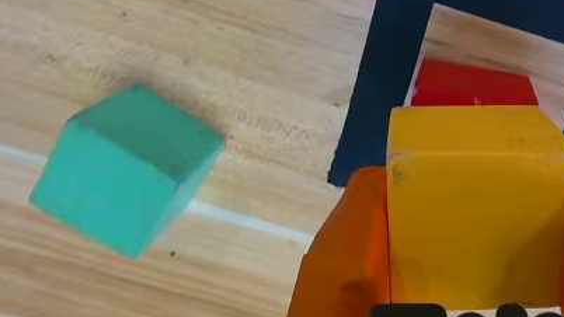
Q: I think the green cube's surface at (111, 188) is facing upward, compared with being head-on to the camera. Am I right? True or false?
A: False
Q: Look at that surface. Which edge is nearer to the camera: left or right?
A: Right
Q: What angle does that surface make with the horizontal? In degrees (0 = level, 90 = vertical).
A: 1°
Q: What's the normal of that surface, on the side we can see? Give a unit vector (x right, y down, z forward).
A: x=-0.28, y=0.39, z=-0.87
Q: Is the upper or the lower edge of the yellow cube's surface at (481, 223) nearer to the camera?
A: Upper
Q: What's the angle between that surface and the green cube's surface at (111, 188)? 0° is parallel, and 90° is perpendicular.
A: 4°
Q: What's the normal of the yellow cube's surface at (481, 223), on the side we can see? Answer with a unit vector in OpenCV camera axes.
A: x=-0.22, y=0.38, z=-0.90
